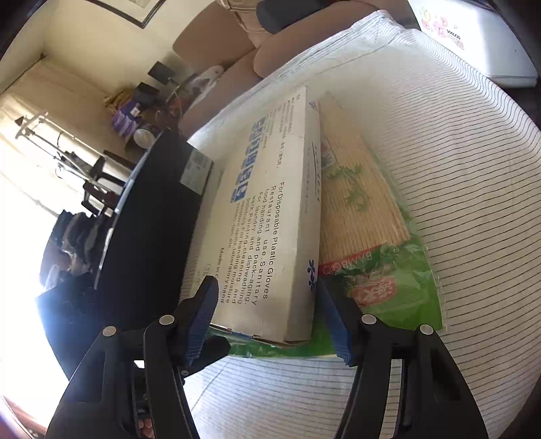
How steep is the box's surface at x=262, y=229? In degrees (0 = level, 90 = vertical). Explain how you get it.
Normal (right, down, forward): [-0.66, -0.42, -0.62]
Up: [-0.61, -0.42, -0.67]
Result: 4°
